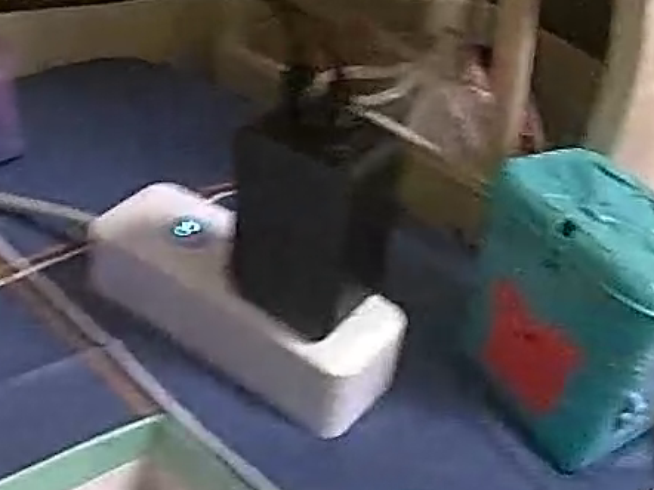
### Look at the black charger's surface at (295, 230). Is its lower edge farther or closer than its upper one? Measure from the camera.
Farther.

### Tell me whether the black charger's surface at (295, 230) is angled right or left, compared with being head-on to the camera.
Left.

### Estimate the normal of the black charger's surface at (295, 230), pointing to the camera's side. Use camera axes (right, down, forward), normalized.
x=-0.48, y=0.43, z=-0.77

